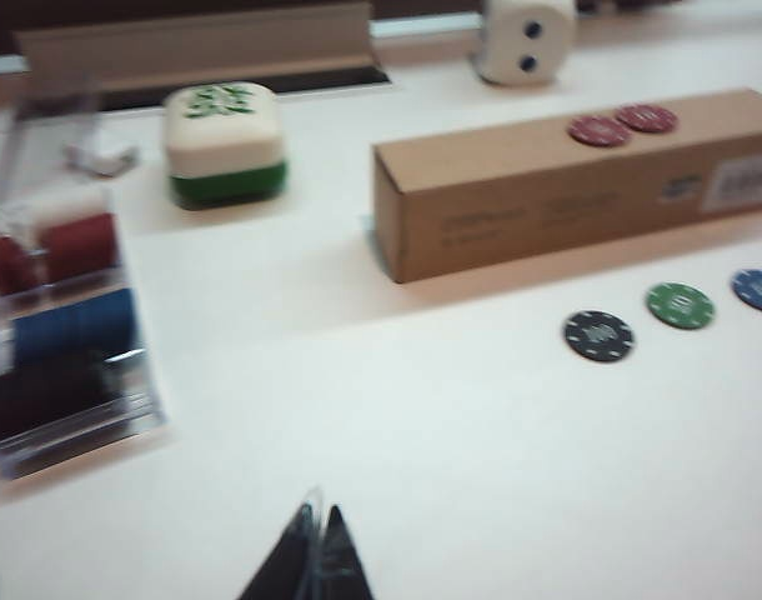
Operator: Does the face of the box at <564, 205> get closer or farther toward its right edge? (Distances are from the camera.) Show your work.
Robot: Normal (right, down, forward): x=0.28, y=0.63, z=-0.73
Result: Farther.
